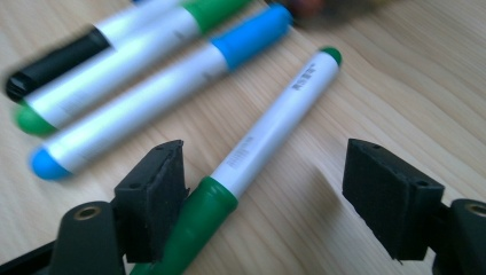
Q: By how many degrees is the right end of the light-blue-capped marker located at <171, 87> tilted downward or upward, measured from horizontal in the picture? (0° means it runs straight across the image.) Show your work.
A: Ends: right <290, 14>; left <34, 171>
Result: 32 degrees upward
